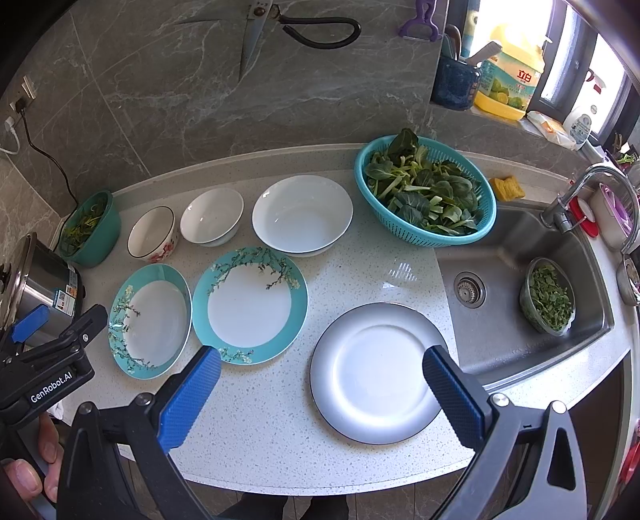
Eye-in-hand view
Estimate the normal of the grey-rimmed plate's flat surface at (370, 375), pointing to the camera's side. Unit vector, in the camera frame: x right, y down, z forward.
[-0.02, -0.47, -0.88]
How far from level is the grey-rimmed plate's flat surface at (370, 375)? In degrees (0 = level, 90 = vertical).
1 degree
